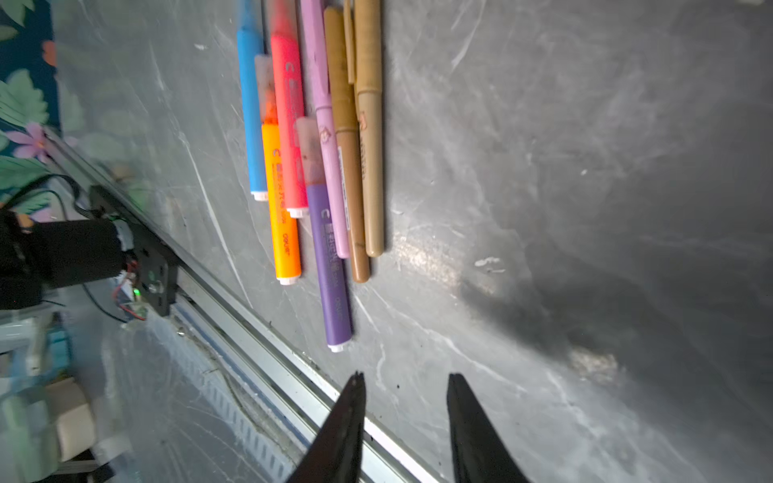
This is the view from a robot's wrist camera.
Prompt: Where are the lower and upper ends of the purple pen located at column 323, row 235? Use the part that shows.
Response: column 342, row 350 and column 305, row 117

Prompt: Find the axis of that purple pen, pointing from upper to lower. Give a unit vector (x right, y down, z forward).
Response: [0.15, 0.98, 0.13]

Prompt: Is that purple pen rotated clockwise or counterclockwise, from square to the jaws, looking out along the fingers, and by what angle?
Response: counterclockwise by 8°

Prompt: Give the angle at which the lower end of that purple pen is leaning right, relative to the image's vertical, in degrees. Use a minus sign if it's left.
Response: 9

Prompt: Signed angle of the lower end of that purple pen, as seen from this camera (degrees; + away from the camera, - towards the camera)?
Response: 5

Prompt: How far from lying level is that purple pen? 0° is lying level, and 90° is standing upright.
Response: 2°

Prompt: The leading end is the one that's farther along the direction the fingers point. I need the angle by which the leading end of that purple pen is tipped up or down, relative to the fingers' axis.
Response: up by 69°

